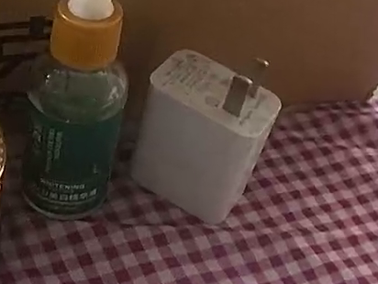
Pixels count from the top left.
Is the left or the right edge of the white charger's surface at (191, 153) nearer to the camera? right
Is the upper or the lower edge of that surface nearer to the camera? upper
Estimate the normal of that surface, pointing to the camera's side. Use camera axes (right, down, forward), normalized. [-0.44, 0.54, -0.72]
